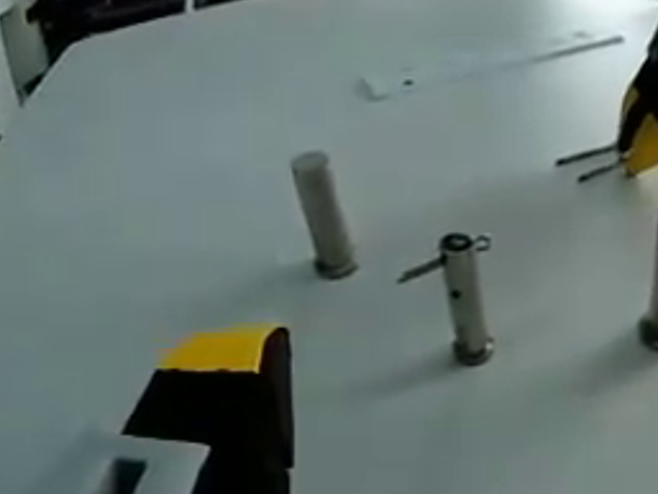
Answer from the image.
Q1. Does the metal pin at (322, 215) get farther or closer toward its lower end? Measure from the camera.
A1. farther

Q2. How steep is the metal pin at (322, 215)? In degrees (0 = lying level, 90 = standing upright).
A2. 89 deg

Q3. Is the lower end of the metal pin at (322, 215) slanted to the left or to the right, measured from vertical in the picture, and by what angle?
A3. to the right by 16 deg

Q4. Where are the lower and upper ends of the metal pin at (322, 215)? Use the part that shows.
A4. (342, 277) and (306, 152)

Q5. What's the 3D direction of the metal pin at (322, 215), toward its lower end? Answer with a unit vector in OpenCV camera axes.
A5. (0.23, 0.78, 0.58)

